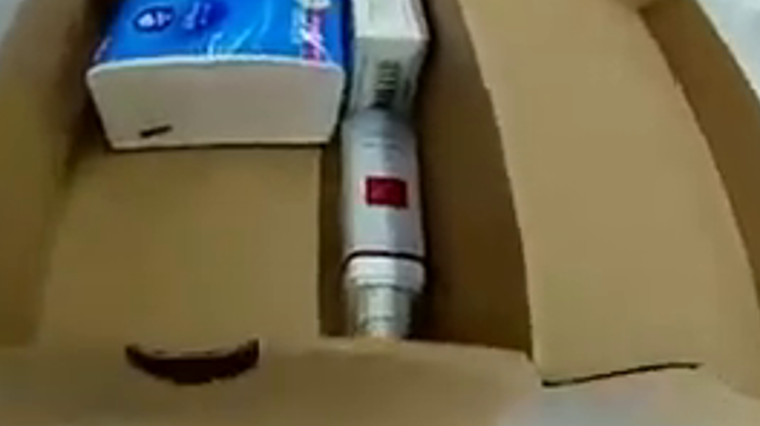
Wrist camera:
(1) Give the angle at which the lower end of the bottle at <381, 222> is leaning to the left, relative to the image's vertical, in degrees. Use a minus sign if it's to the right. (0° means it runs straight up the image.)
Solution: -2
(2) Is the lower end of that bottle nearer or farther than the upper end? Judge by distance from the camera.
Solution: Nearer
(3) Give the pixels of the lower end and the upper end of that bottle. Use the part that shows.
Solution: <384, 335> and <375, 110>
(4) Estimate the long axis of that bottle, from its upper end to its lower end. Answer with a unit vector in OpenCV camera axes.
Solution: [0.02, 0.81, -0.59]
